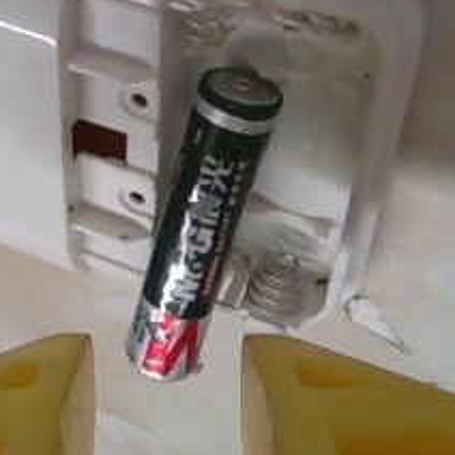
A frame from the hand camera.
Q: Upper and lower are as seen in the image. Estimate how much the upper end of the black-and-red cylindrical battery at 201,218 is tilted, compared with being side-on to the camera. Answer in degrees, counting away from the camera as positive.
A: -40
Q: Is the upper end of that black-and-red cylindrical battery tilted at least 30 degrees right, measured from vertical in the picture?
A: no
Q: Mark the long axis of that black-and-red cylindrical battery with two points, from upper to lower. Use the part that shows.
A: 245,66 and 154,379
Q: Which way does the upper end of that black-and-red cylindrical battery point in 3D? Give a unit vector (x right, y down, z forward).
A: x=0.24, y=-0.75, z=-0.62
